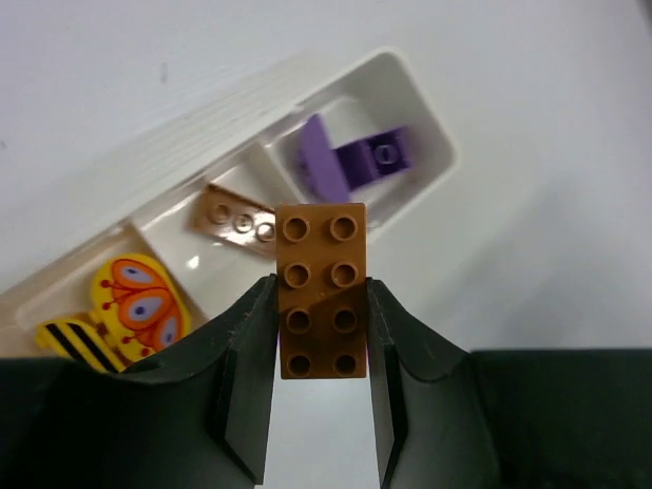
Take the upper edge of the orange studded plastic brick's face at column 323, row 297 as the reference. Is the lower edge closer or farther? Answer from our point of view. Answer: Farther.
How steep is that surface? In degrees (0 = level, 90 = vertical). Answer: 27 degrees.
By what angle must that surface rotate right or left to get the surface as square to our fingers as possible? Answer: Turn it left by 3 degrees.
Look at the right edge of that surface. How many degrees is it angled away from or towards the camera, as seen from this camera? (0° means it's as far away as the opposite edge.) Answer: 0 degrees.
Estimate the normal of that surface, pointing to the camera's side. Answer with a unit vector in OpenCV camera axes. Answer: [0.01, 0.24, -0.97]
